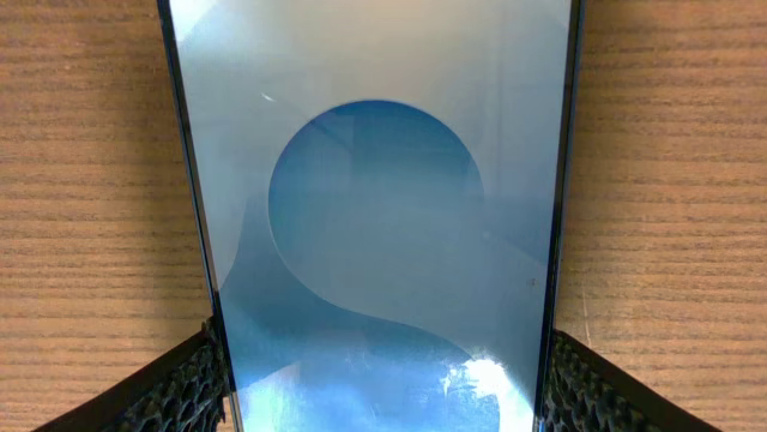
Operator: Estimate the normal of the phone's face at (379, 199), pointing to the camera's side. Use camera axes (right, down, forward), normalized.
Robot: [-0.03, 0.24, -0.97]
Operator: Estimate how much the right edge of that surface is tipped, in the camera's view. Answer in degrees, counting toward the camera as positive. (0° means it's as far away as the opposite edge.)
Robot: 2
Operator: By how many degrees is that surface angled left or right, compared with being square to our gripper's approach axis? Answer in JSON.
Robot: {"direction": "left", "degrees": 1}
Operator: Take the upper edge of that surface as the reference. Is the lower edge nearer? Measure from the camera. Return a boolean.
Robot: false
